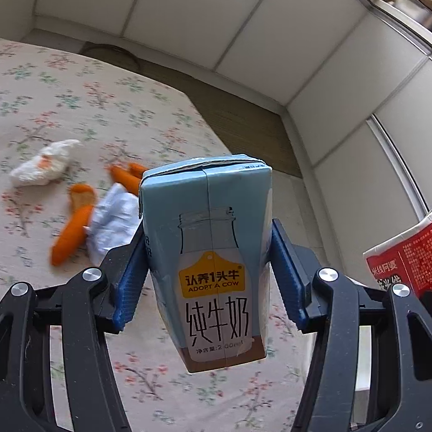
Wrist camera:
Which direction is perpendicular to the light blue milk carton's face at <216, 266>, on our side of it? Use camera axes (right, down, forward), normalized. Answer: [0.15, 0.37, -0.92]
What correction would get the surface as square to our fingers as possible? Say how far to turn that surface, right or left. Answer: Turn it 7 degrees left.
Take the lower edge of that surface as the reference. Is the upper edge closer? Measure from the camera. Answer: Yes.
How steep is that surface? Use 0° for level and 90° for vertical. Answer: 50 degrees.
